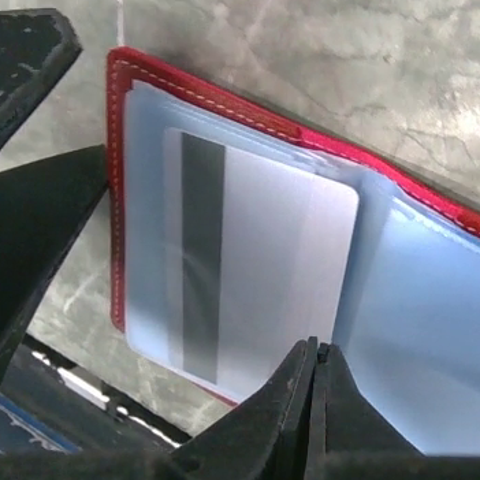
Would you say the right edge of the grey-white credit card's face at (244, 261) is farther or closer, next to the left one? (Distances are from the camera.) Closer.
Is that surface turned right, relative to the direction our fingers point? No.
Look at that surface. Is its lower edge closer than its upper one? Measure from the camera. No.
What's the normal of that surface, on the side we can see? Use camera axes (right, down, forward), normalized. x=-0.55, y=0.41, z=-0.73
